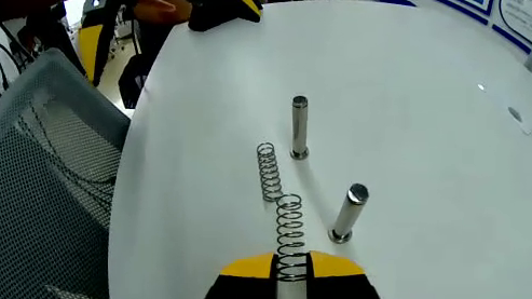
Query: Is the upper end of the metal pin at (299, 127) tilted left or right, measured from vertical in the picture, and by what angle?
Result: 0°
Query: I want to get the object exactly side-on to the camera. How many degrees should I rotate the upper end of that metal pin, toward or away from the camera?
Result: turn it 45° away from the camera
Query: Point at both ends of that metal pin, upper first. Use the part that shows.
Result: (299, 96) and (299, 159)
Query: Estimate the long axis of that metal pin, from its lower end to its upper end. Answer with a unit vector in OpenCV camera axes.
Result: (-0.11, -0.65, -0.75)
